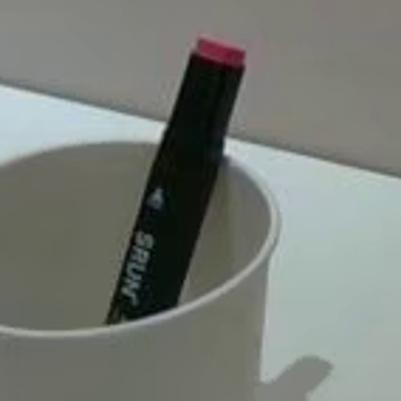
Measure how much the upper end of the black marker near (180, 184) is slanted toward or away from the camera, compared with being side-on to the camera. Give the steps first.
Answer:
Ends: upper (220, 43); lower (139, 329)
Axis, lower to upper (right, down, forward): (0.25, -0.96, -0.13)
Result: 7° toward
